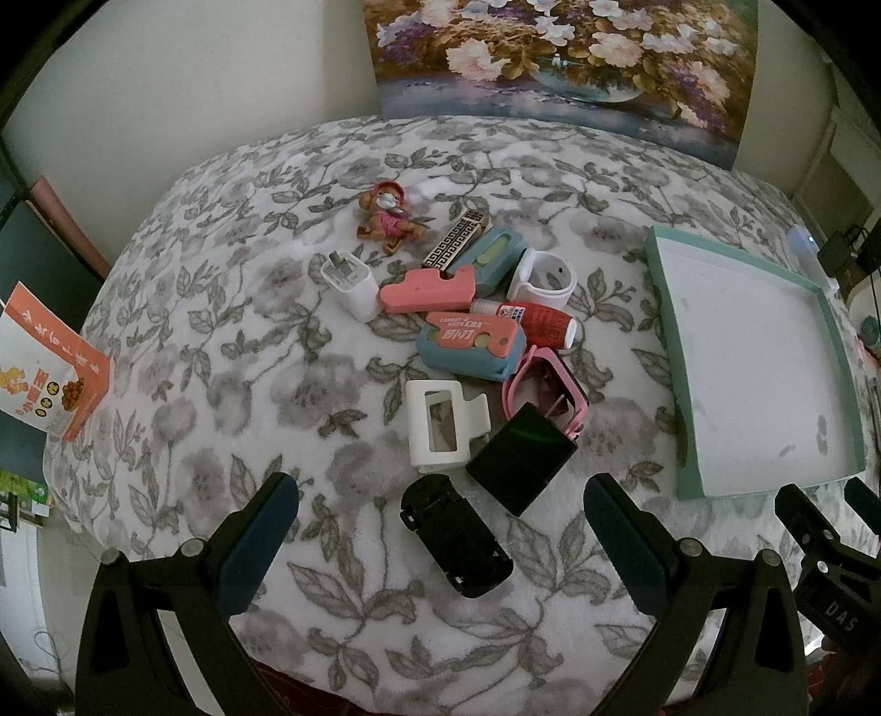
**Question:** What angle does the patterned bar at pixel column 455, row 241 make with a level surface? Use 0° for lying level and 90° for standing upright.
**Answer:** 1°

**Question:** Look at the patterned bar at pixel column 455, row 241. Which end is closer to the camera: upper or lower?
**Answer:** lower

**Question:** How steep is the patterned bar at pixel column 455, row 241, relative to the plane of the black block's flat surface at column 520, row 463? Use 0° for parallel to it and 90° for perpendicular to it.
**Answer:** 12°

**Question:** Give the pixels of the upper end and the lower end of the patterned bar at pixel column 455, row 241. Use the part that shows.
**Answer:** column 481, row 211 and column 429, row 272

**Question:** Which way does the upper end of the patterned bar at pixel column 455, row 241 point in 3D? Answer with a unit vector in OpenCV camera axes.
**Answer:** x=0.53, y=-0.78, z=0.35

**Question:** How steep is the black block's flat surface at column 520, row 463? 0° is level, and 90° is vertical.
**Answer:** 11°

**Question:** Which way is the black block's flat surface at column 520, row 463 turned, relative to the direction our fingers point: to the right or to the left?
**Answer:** left

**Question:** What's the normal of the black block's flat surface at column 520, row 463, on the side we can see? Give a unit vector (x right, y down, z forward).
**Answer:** x=-0.19, y=-0.29, z=-0.94

